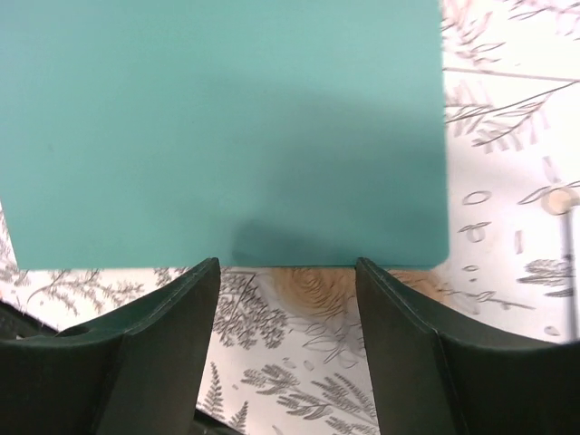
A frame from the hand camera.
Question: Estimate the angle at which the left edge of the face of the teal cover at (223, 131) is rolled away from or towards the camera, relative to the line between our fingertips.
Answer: 21 degrees away

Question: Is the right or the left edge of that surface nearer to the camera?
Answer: Right

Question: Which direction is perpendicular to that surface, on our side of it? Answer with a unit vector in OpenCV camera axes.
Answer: x=-0.37, y=0.22, z=-0.90

